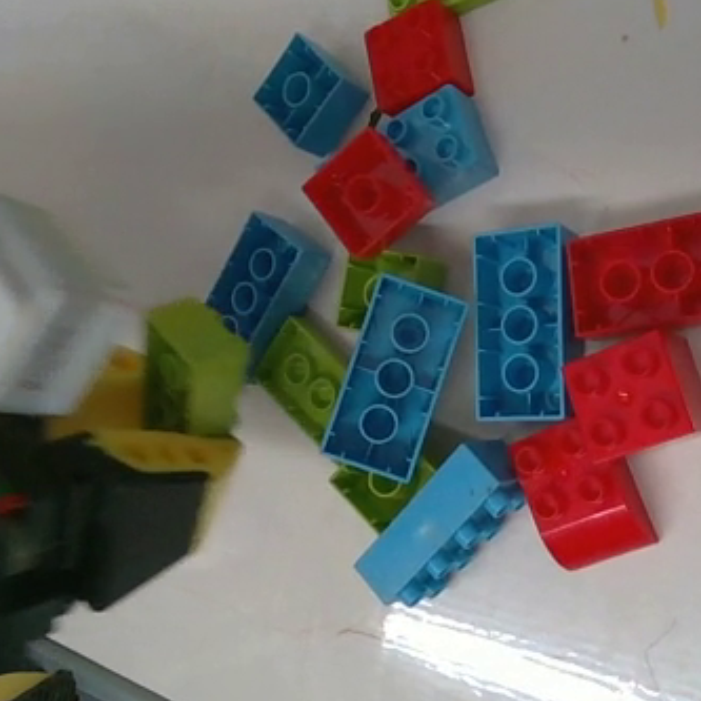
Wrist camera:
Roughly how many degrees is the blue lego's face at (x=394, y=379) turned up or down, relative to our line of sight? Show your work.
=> Normal (right, down, forward): [-0.20, -0.16, -0.97]
Result: 7° up
